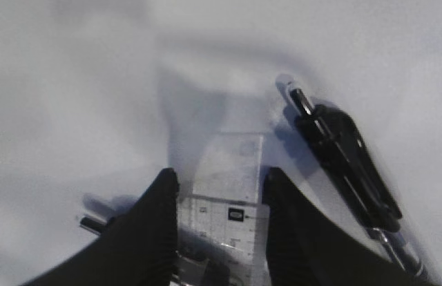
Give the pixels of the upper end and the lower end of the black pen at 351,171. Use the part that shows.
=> 295,80 and 419,283
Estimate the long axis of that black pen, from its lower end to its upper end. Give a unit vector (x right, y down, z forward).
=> x=-0.55, y=-0.78, z=-0.28
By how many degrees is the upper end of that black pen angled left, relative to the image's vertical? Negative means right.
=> 32
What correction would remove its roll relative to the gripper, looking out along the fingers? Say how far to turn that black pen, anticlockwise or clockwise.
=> Turn it clockwise by 34°.
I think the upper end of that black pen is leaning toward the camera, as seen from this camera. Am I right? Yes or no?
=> Yes.
